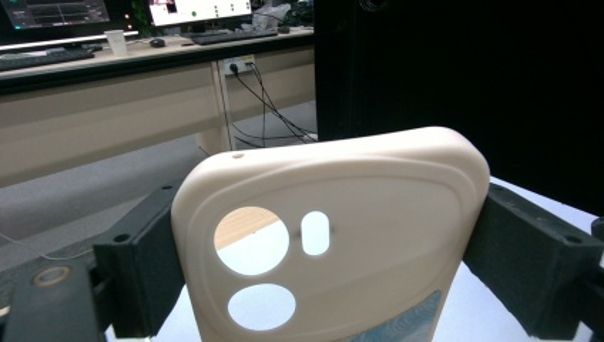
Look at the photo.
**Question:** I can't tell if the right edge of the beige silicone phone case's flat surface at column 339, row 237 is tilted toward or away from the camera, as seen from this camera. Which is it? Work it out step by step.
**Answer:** Normal (right, down, forward): (0.12, 0.37, -0.92)
Result: away from the camera

